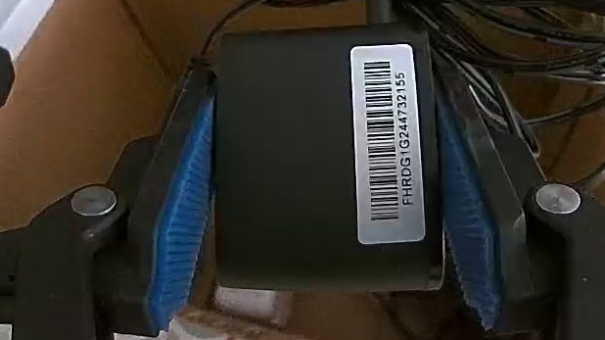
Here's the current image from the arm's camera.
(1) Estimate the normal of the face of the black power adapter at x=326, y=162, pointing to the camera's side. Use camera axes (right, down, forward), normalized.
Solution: [-0.10, -0.10, -0.99]
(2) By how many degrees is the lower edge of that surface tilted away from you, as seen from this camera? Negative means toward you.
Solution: -7
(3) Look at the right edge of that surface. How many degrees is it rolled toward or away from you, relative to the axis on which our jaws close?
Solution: 4 deg toward.
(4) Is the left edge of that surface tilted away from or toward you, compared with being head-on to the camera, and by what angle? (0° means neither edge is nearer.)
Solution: 4 deg away.
